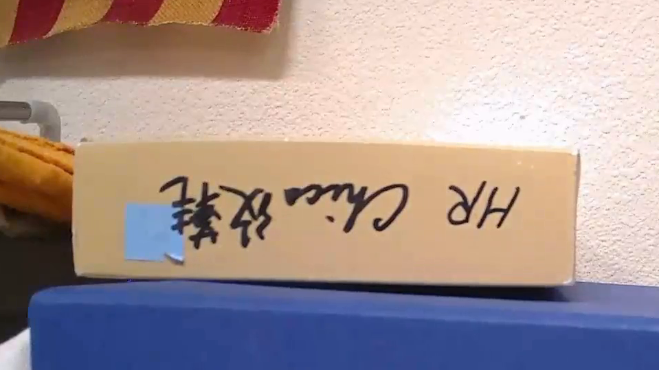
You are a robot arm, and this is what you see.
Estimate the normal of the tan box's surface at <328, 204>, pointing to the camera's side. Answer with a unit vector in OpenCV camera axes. x=-0.29, y=-0.05, z=-0.96
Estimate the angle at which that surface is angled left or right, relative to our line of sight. 17 degrees left
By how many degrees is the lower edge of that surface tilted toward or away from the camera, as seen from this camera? 1 degree toward
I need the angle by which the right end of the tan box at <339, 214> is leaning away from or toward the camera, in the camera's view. 18 degrees toward
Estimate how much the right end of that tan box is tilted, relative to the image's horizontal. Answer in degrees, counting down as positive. 2
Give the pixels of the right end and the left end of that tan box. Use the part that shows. <576, 228> and <72, 209>
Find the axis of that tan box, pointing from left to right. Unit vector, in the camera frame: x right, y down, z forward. x=0.96, y=0.02, z=-0.29
